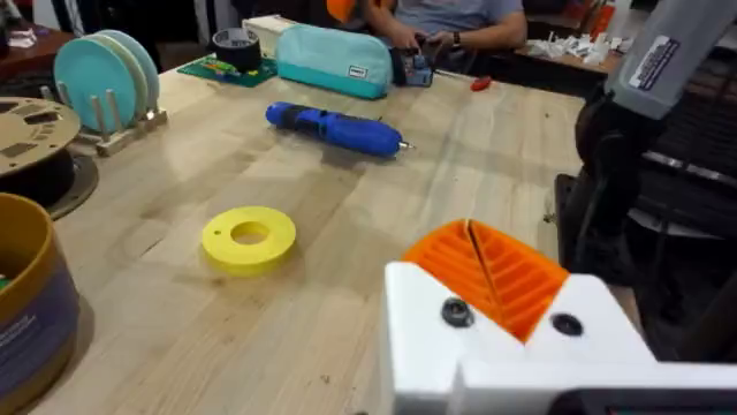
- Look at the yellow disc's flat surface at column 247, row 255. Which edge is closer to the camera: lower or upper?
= Lower.
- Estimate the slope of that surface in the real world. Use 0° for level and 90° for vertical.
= 1°.
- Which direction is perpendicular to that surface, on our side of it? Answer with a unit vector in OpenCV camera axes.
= x=0.09, y=-0.81, z=-0.58
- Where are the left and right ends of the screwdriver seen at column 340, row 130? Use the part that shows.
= column 266, row 110 and column 412, row 148
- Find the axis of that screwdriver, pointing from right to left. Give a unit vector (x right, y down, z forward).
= x=-0.91, y=-0.29, z=0.29
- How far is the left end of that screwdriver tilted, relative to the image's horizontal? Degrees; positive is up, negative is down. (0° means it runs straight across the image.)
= 15
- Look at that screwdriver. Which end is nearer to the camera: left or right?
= Right.
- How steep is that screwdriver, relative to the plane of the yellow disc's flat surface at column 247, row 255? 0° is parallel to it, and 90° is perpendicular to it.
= 1°.
